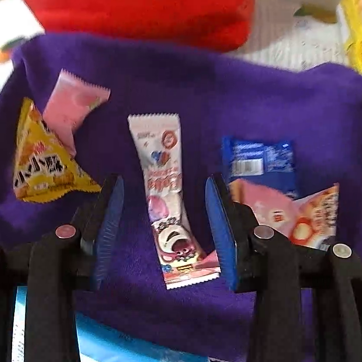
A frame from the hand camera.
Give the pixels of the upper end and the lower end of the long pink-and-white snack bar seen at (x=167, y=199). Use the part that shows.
(x=151, y=110) and (x=184, y=287)
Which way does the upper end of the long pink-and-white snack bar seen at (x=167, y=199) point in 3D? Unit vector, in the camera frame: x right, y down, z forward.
x=-0.19, y=-0.98, z=0.07
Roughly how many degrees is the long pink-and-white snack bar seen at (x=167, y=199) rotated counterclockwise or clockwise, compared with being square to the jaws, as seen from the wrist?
13 degrees CCW.
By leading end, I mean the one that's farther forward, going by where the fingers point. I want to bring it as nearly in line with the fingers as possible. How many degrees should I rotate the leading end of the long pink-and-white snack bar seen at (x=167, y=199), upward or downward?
Turn it 56 degrees down.
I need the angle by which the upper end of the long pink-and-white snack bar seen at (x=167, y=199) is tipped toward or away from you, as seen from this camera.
1 degree away.
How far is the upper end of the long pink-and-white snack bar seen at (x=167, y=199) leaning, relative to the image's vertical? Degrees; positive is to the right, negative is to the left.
-11
